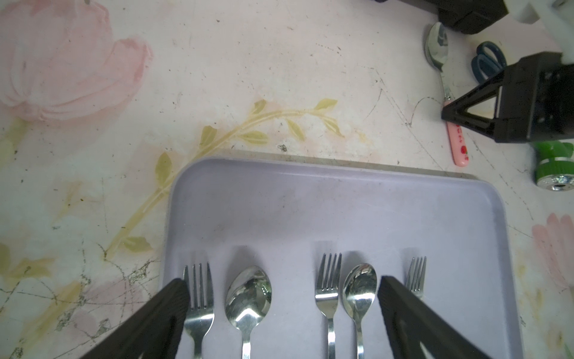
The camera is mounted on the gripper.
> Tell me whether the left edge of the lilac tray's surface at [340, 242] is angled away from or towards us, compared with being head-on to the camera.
towards us
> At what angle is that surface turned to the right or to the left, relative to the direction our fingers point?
18 deg to the right
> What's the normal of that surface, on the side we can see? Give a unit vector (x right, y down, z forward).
(0.26, -0.14, -0.96)
